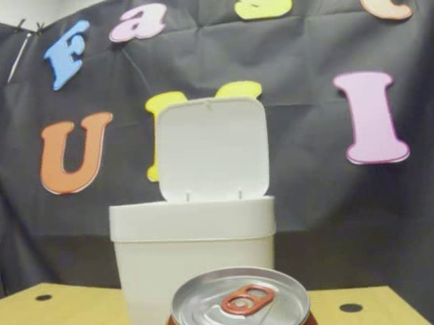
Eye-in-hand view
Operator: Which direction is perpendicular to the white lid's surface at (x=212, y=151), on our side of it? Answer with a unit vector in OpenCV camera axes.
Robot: (-0.19, -0.08, -0.98)
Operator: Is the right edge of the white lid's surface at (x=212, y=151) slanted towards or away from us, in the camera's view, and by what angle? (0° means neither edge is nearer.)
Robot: 12° towards
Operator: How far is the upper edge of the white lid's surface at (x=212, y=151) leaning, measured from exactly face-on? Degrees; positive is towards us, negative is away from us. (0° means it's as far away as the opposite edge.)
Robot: -7
